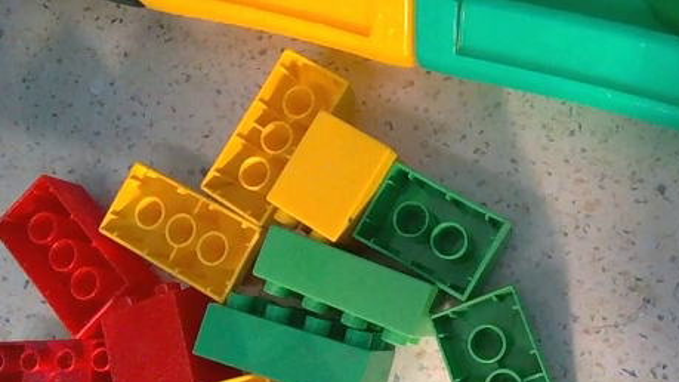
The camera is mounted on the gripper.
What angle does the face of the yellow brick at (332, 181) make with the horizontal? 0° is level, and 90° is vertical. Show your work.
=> Normal (right, down, forward): x=-0.38, y=-0.23, z=-0.90
Up: x=-0.38, y=-0.23, z=-0.89
Result: 0 degrees.
